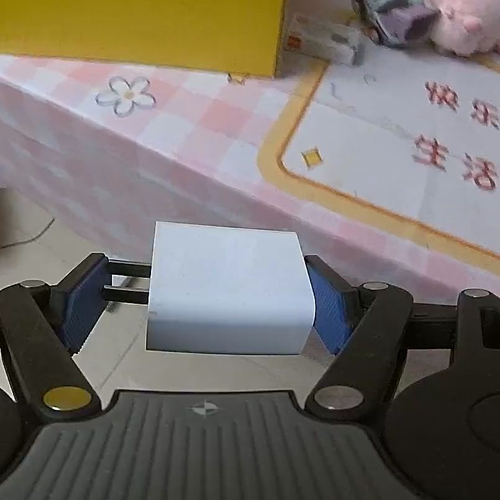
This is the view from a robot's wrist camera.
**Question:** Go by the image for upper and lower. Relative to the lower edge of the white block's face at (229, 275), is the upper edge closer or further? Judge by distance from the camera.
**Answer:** further

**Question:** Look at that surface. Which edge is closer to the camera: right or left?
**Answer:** the left edge

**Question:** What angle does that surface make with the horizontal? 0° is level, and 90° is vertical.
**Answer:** 19 deg

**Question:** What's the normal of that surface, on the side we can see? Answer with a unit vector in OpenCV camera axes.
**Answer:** x=0.14, y=-0.73, z=-0.67

